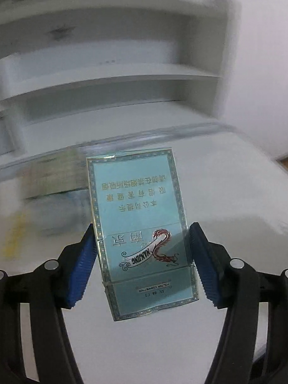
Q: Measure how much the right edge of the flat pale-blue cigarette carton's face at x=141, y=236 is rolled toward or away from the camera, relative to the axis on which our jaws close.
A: Away by 8 degrees
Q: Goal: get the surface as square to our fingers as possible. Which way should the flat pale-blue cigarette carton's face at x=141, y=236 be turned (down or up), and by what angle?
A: Turn it down by 31 degrees
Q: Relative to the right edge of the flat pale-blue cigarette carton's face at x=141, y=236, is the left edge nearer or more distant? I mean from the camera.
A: Nearer
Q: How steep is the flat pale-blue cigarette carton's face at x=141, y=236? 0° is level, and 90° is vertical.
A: 32 degrees
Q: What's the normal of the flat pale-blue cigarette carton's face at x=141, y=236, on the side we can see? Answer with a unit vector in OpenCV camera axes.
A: x=0.16, y=-0.20, z=-0.97
